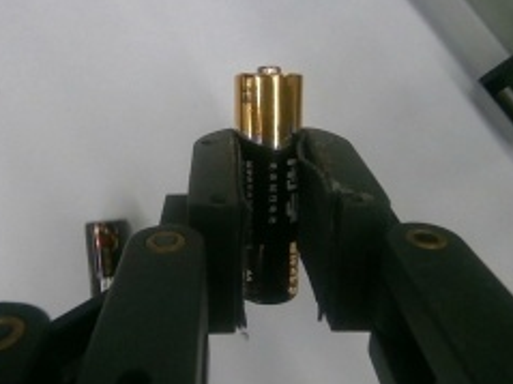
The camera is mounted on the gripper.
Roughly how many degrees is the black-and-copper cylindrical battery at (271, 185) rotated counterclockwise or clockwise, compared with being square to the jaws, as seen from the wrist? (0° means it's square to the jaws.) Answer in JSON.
{"direction": "CCW", "degrees": 2}
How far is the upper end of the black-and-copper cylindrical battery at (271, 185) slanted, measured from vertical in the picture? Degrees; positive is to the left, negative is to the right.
1
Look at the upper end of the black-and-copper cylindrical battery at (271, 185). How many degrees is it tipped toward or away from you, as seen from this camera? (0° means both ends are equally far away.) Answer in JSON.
{"direction": "toward", "degrees": 6}
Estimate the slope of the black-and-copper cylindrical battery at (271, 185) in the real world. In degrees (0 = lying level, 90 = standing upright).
5 degrees
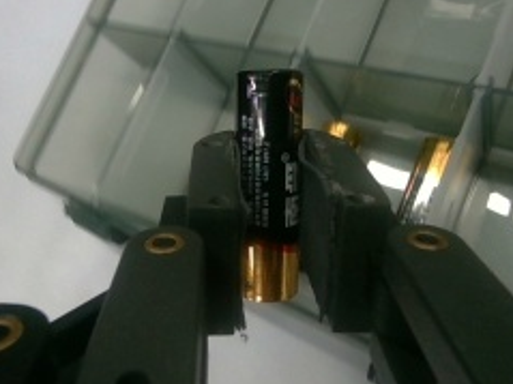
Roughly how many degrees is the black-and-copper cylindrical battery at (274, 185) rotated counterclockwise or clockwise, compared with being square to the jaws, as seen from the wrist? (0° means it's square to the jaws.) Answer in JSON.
{"direction": "CCW", "degrees": 4}
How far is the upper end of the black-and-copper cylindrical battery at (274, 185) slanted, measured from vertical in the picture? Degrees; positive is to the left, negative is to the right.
2
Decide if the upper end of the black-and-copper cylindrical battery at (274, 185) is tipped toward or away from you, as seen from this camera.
Toward
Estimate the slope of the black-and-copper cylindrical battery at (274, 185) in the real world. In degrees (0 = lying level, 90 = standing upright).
34 degrees
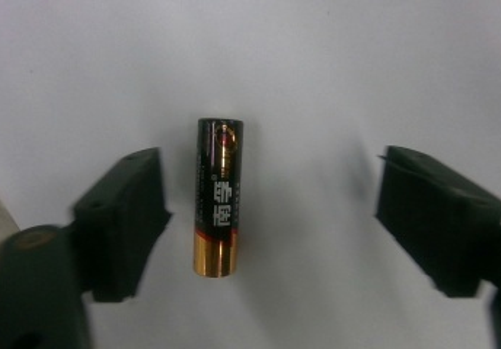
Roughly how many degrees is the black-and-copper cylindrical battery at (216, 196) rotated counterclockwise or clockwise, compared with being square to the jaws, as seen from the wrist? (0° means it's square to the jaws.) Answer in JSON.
{"direction": "CW", "degrees": 4}
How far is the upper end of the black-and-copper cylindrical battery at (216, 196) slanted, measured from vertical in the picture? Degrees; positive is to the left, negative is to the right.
-3
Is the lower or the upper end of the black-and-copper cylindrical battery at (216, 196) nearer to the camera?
Upper
